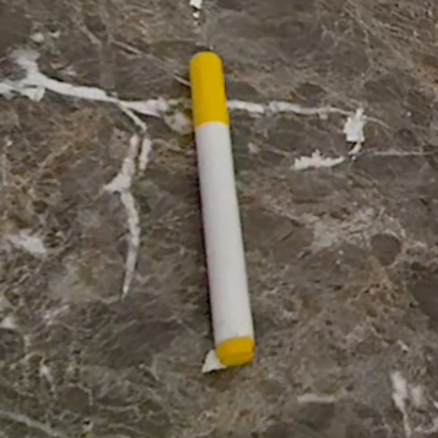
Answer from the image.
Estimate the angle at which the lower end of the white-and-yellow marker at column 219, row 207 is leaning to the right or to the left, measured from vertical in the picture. Right by 6 deg.
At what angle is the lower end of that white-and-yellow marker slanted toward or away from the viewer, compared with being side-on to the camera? Toward by 27 deg.
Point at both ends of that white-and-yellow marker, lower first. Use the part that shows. column 237, row 366 and column 202, row 51
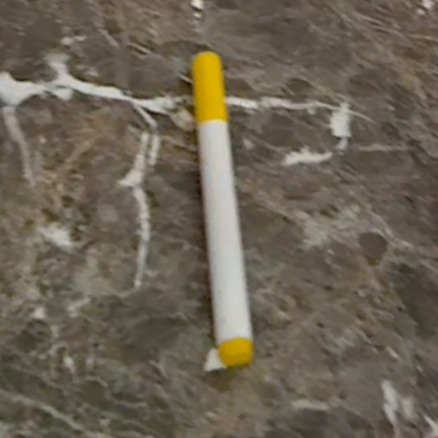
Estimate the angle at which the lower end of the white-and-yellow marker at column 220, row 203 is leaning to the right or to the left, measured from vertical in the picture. Right by 6 deg.
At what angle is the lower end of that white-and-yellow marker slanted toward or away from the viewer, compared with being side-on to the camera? Toward by 25 deg.
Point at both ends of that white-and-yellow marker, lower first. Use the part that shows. column 236, row 366 and column 204, row 51
